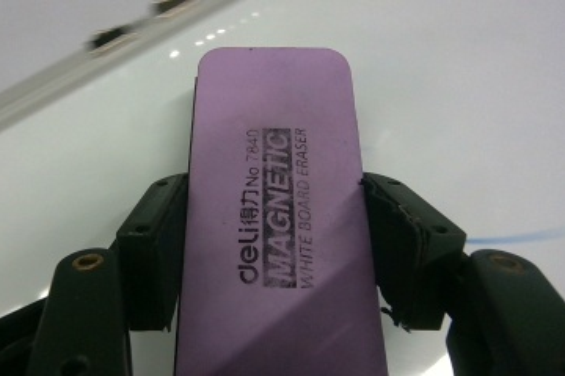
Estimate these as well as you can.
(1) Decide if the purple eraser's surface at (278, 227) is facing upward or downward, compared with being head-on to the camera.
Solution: Up
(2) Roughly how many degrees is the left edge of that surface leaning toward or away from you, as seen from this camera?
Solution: Toward by 6 deg
